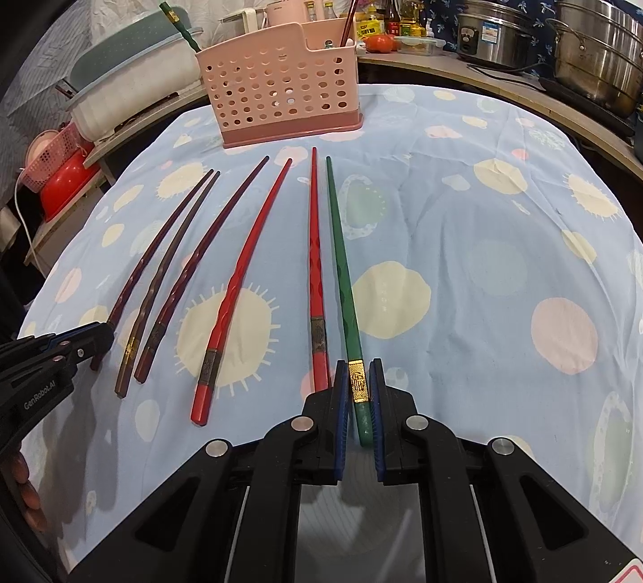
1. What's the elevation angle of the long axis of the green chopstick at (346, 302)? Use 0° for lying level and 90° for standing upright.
2°
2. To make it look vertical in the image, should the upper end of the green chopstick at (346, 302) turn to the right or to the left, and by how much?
Turn it 8° to the right
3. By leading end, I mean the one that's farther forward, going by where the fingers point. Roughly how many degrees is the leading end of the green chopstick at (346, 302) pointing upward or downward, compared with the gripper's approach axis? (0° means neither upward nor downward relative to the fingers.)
40° upward
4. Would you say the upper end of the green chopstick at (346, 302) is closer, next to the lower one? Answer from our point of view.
Nope
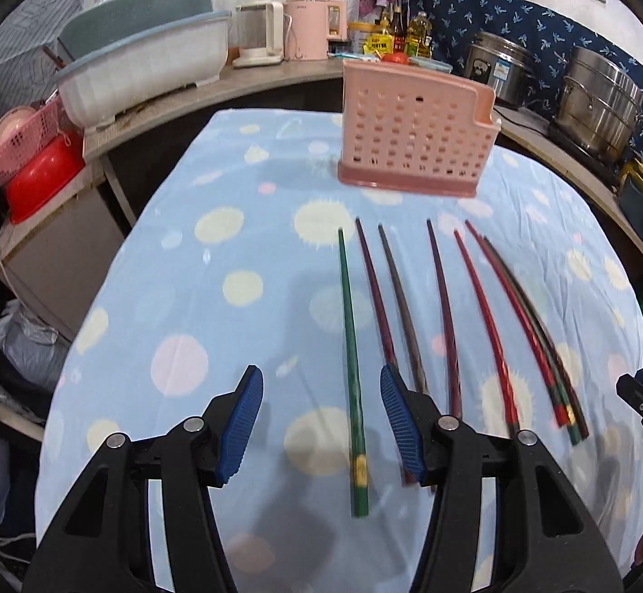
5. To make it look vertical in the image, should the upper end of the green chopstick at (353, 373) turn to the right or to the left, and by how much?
Turn it 4° to the right
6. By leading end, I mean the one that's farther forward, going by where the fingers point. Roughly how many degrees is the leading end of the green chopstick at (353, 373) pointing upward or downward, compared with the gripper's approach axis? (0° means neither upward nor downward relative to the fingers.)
39° upward
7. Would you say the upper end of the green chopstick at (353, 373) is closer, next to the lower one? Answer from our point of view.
Nope
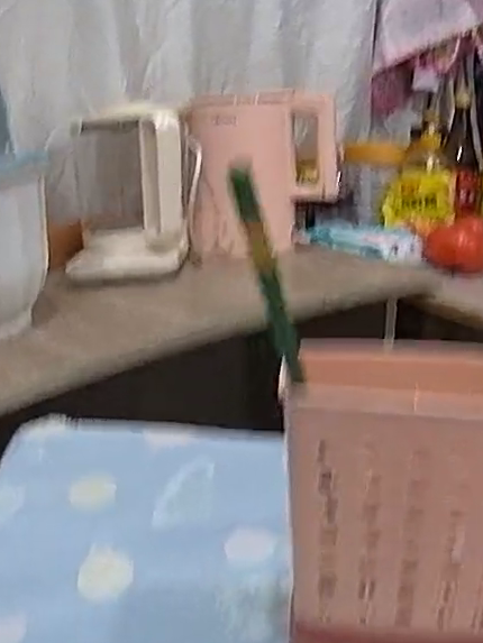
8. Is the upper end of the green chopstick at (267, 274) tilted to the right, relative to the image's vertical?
Nope
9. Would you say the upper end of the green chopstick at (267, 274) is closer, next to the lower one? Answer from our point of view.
Yep
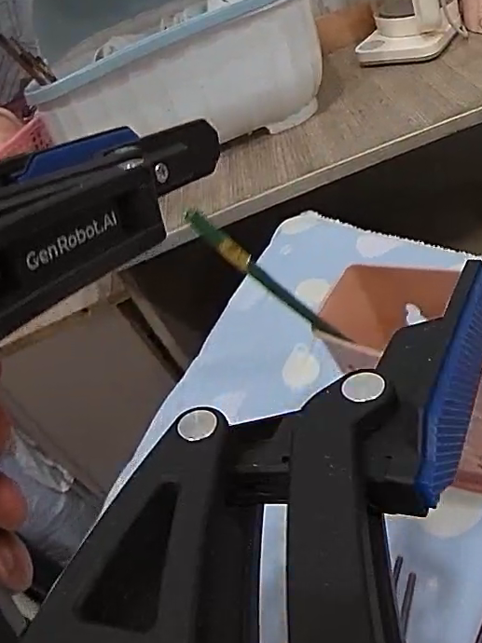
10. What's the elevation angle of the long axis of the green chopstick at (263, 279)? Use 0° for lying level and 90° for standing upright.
73°
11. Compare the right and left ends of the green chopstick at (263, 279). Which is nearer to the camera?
The left end
